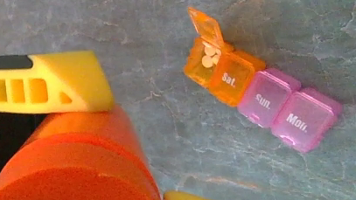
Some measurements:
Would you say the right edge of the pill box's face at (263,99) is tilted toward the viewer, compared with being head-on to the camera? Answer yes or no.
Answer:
Yes.
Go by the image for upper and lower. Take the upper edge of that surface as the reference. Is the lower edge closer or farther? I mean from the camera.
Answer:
Farther.
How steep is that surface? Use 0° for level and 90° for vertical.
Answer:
1°.
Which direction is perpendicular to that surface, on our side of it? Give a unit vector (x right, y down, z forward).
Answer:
x=-0.60, y=0.24, z=-0.77
